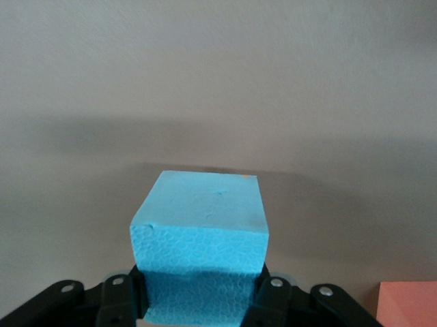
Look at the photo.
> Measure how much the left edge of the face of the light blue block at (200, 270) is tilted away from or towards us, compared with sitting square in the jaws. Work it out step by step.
Normal (right, down, forward): x=-0.04, y=0.31, z=-0.95
Line between the fingertips: x=1.00, y=-0.02, z=-0.01
Result: Away from us by 2°
